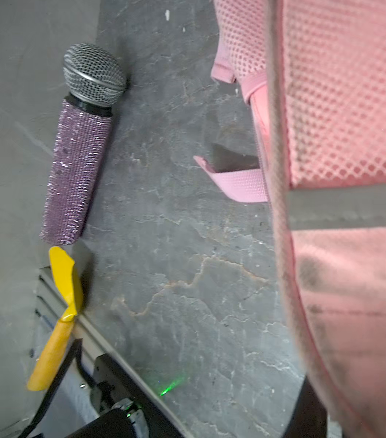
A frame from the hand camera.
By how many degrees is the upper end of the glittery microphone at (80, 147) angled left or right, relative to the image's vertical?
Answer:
12 degrees right
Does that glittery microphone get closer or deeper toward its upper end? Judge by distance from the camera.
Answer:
closer
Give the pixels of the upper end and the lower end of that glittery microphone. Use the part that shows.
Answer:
(100, 48) and (59, 245)
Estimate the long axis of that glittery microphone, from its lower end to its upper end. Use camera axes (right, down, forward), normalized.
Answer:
(0.30, -0.76, -0.57)
